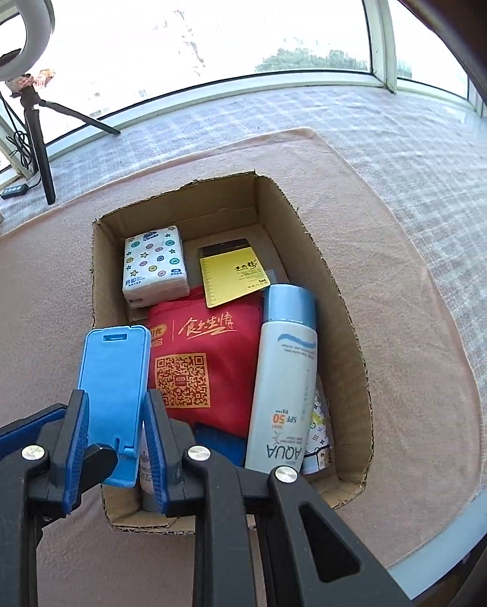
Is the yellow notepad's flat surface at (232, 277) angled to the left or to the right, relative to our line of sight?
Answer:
Left
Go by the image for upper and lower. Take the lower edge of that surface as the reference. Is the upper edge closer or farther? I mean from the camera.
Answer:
Farther
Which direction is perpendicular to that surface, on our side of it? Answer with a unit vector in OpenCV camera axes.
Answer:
(-0.16, -0.77, -0.62)
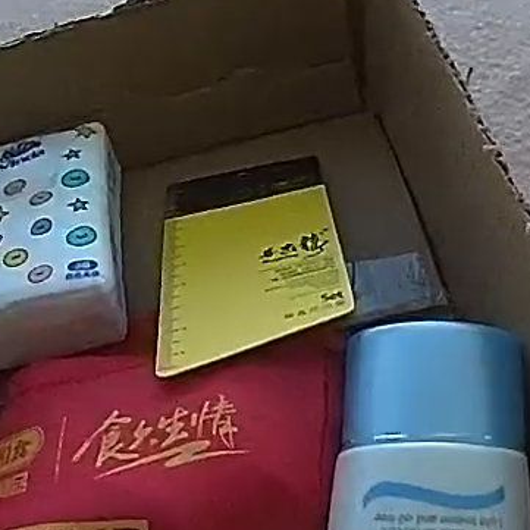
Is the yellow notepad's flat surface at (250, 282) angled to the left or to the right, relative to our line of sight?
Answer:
Left
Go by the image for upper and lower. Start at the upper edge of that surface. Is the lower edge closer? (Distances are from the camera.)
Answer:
Yes
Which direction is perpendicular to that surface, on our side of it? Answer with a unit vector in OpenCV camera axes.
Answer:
(-0.24, -0.80, -0.54)
